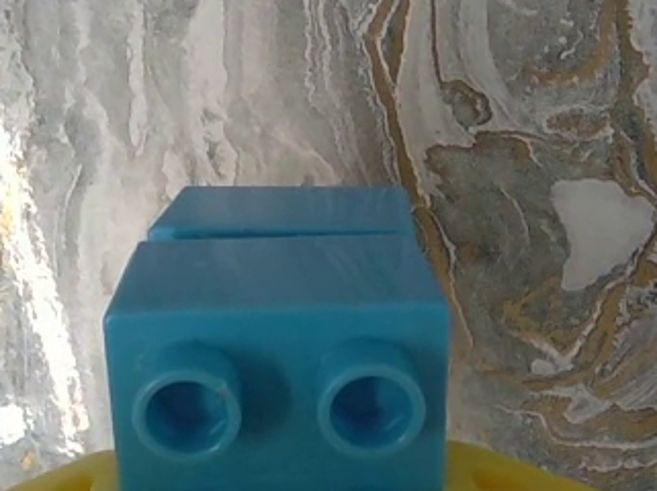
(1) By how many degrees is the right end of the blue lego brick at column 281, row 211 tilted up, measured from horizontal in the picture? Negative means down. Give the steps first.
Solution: Ends: right column 412, row 213; left column 150, row 210
Result: -1
